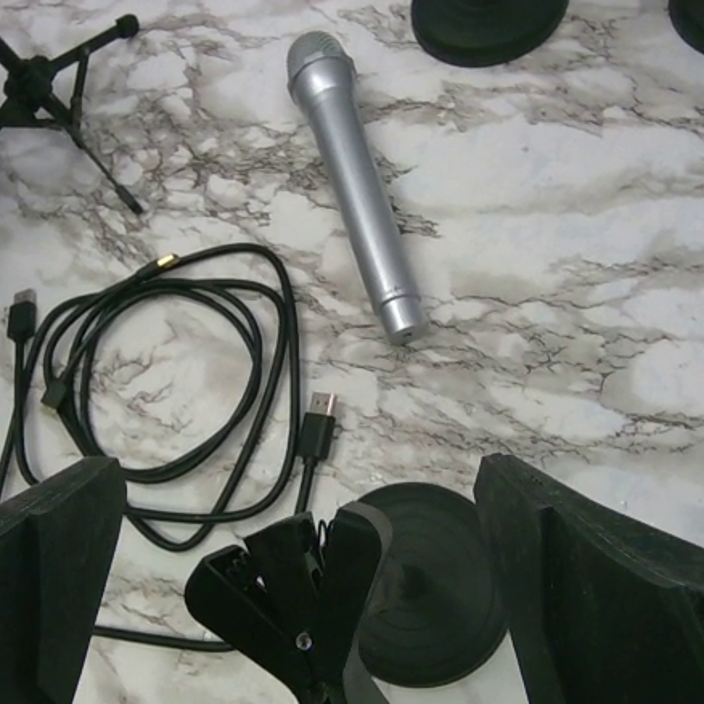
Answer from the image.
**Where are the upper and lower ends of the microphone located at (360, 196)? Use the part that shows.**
(304, 34) and (410, 341)

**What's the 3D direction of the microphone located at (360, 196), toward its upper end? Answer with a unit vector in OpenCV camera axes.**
[-0.28, -0.90, 0.33]

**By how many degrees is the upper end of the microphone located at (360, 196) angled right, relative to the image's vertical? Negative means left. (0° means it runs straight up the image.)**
-19

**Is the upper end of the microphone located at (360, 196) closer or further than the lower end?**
further

